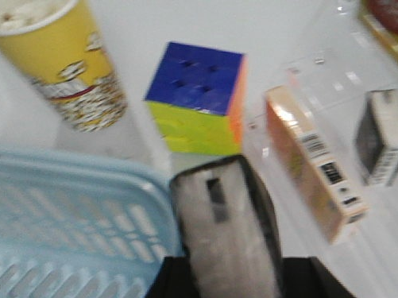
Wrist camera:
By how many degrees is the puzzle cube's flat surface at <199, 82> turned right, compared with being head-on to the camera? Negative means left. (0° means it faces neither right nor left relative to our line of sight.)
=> -8
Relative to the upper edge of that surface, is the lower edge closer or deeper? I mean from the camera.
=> closer
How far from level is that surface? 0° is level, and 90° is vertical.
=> 1°
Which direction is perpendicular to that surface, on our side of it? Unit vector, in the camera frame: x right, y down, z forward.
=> x=-0.11, y=-0.55, z=-0.83
